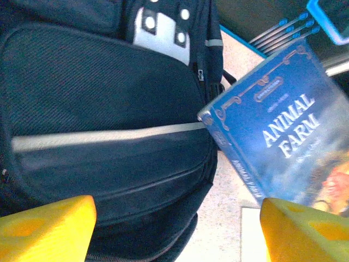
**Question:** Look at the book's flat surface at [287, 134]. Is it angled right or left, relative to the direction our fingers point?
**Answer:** Right

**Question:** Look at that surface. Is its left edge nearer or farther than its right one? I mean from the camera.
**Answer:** Nearer

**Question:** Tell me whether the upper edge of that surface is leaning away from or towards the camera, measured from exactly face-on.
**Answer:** Away

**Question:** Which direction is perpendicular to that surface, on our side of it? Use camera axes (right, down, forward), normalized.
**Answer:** x=0.34, y=-0.15, z=-0.93

